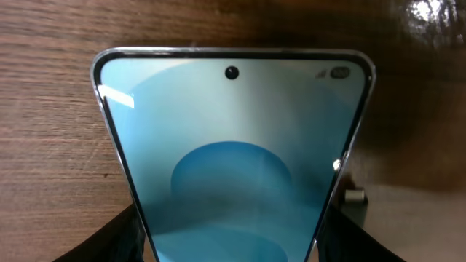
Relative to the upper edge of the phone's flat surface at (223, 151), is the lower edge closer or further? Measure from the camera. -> Further.
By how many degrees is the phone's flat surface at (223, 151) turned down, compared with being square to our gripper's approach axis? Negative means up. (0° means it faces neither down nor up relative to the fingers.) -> 2
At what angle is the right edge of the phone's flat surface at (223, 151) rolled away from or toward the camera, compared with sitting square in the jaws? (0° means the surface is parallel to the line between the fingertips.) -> Away from the camera by 2°.
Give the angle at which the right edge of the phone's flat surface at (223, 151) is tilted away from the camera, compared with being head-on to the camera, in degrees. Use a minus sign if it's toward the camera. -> 0
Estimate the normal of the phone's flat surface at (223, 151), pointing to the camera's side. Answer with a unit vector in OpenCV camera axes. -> (0.03, 0.47, -0.88)
